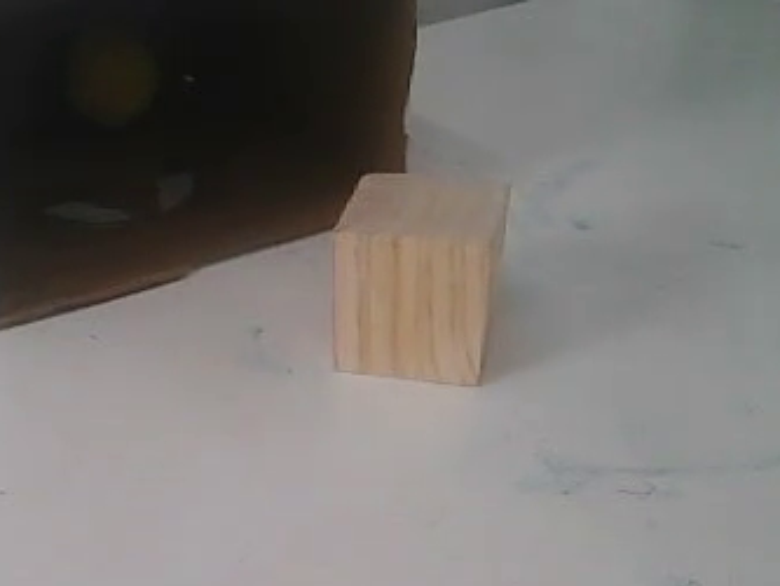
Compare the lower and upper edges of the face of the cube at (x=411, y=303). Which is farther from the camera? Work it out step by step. Normal (right, down, forward): x=-0.16, y=0.37, z=-0.91
Result: the lower edge
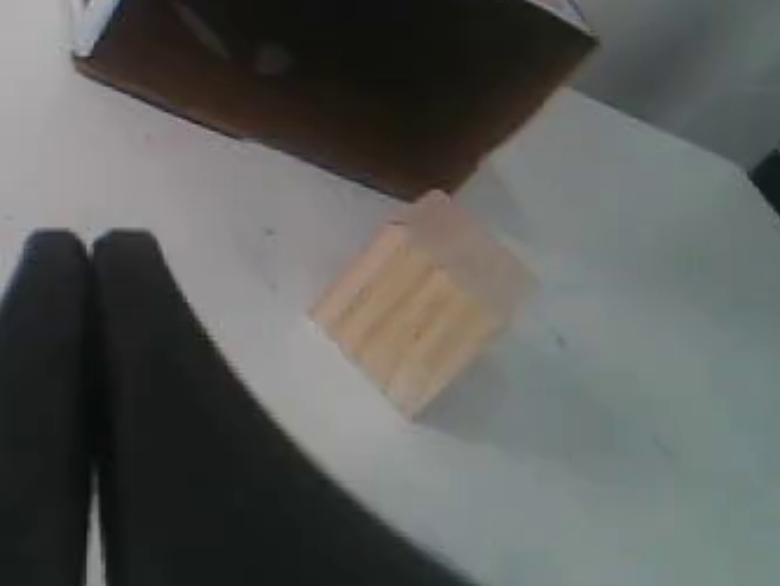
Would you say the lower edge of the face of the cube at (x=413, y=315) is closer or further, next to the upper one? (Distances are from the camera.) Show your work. Normal (right, down, forward): x=-0.29, y=0.29, z=-0.91
Result: further
